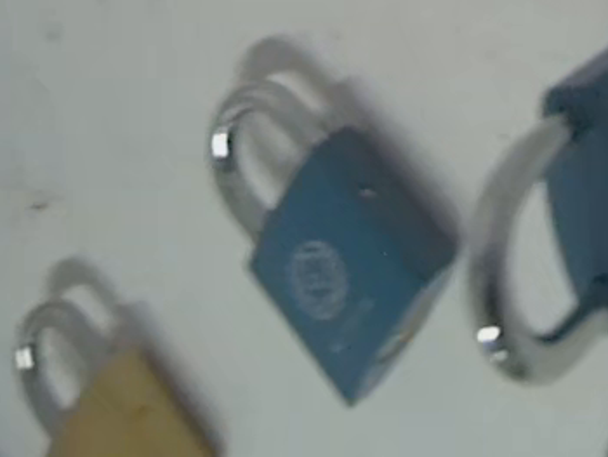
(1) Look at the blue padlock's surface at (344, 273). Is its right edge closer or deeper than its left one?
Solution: closer
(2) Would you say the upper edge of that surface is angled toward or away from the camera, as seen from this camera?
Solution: toward the camera
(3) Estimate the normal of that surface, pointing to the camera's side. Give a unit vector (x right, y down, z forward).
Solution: [-0.68, 0.37, -0.63]
